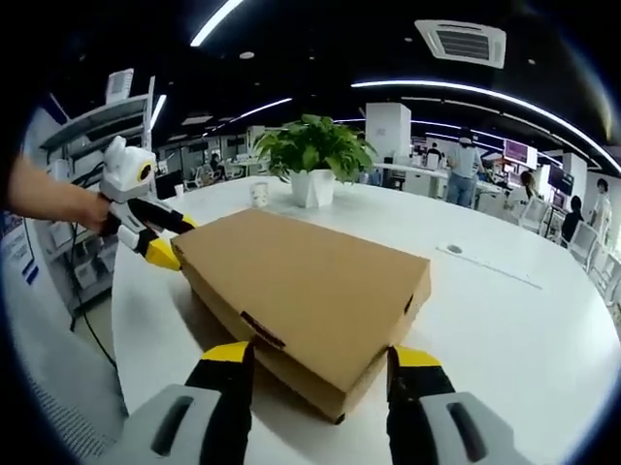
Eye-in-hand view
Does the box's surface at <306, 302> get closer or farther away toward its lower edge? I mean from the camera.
Closer.
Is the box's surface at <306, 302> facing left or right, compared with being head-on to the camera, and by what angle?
4° left.
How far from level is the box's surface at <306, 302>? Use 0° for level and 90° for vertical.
4°.
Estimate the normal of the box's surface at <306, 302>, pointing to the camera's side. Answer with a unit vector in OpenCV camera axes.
[-0.03, -0.90, -0.44]
